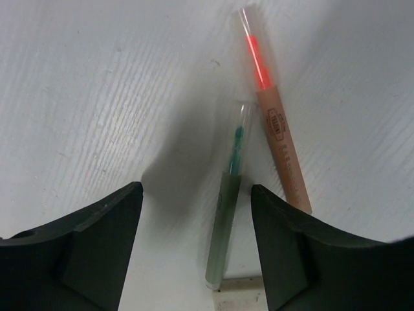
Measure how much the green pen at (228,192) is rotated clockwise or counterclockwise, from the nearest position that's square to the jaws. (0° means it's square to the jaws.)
9 deg clockwise
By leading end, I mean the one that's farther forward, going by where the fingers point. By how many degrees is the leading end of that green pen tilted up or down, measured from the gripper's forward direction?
54 deg up
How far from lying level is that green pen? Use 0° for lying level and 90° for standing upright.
3 deg
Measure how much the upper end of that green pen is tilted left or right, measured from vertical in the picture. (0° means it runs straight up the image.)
10 deg right
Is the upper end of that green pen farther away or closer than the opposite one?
closer
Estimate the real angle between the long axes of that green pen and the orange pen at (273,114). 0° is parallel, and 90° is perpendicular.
28 deg
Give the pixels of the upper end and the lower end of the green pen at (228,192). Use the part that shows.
(243,101) and (211,289)
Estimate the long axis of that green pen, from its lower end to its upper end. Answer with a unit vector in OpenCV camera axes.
[0.14, -0.96, -0.24]
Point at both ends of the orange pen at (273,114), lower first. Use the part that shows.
(302,214) and (241,8)
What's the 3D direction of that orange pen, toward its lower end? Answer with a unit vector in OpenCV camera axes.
[0.34, 0.91, 0.23]
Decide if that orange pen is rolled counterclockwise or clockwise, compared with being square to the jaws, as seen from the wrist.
counterclockwise
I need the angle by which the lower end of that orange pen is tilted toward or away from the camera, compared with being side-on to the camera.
11 deg away from the camera
